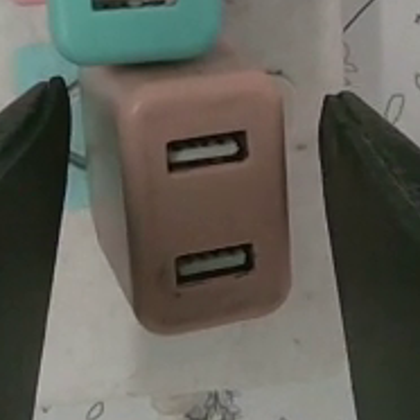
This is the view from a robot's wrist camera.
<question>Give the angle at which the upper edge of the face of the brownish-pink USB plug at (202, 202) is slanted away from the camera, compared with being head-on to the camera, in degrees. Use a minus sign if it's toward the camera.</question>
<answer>-22</answer>
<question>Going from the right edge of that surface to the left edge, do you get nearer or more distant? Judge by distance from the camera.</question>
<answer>Nearer.</answer>
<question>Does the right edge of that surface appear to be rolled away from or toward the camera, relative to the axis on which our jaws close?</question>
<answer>Away.</answer>
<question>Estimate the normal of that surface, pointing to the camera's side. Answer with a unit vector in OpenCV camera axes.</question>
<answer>(0.16, 0.37, -0.91)</answer>
